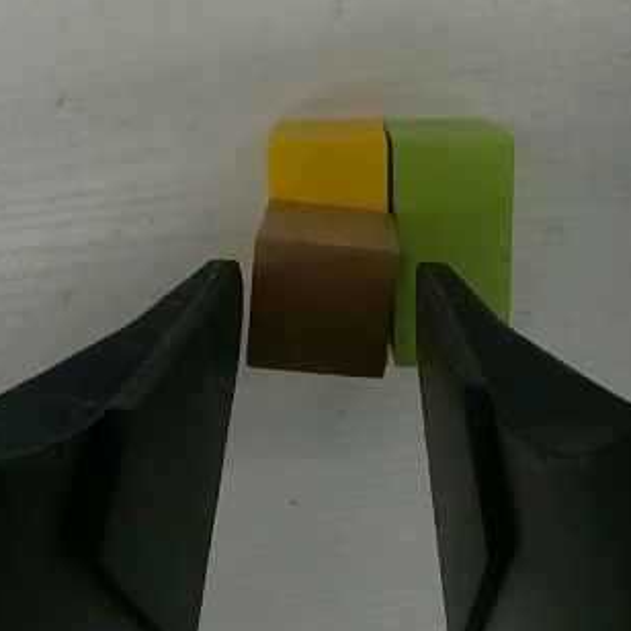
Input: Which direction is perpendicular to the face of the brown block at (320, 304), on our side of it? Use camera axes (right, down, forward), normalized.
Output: (-0.01, 0.32, -0.95)
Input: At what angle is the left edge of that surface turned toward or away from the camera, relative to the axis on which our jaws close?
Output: Toward the camera by 2°.
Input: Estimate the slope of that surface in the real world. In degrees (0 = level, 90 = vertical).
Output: 4°.
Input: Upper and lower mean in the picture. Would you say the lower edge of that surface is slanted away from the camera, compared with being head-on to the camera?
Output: Yes.
